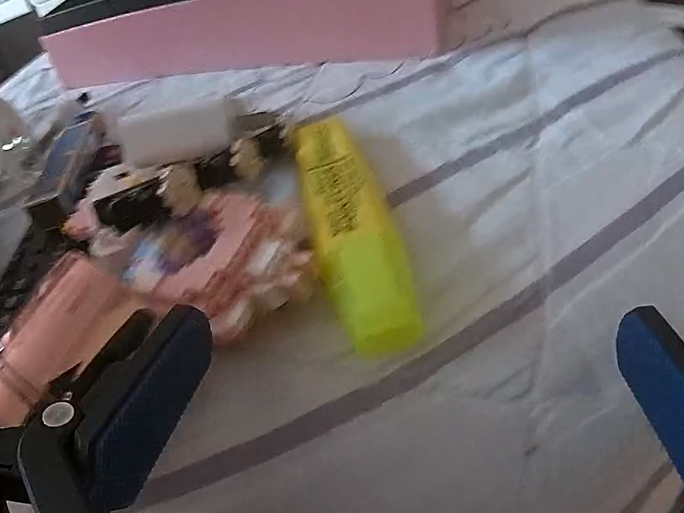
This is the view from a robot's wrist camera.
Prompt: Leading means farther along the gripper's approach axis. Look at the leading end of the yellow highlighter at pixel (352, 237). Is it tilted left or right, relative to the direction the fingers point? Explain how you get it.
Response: Ends: upper (320, 120); lower (387, 354)
Axis, lower to upper (right, down, forward): (-0.18, -0.72, 0.67)
Fingers: (0.13, -0.42, 0.90)
Result: left

